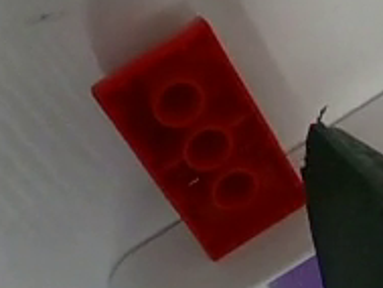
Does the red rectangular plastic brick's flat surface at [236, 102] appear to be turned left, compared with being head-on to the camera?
no
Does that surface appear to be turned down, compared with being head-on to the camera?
yes
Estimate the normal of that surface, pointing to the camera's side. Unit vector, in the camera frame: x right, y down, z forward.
(0.31, 0.52, -0.80)
